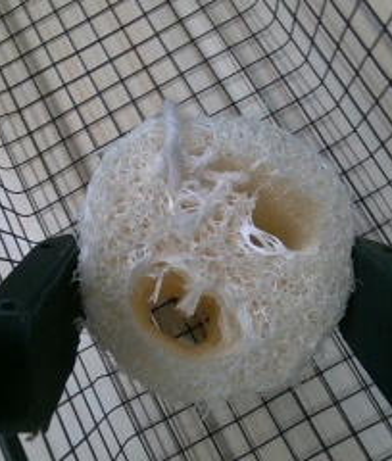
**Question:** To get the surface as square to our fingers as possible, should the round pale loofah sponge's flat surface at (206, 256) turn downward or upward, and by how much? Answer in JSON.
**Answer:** {"turn": "down", "degrees": 19}

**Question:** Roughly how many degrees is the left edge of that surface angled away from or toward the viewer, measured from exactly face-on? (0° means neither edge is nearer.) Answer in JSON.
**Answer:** {"direction": "toward", "degrees": 8}

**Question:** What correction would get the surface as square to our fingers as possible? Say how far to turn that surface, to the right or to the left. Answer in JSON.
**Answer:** {"turn": "left", "degrees": 2}

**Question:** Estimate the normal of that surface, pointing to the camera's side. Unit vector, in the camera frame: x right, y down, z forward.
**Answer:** x=0.11, y=-0.02, z=-0.99

